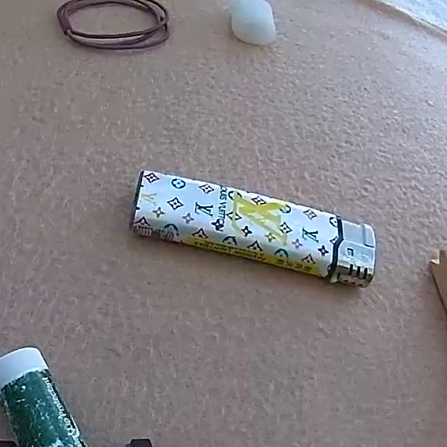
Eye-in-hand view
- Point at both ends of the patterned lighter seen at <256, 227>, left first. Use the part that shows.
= <134, 193> and <375, 268>
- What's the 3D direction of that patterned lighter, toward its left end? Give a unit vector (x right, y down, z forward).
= (-0.96, -0.27, -0.10)
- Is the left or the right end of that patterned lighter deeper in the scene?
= the right end
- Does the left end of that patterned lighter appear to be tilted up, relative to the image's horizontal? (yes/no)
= yes
